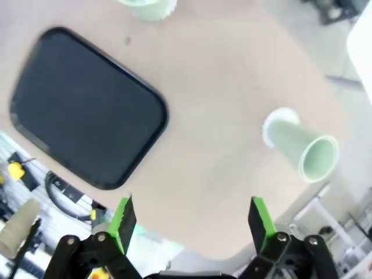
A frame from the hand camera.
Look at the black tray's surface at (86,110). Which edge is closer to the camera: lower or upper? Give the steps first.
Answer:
Normal (right, down, forward): [0.08, 0.34, -0.94]
Result: Upper
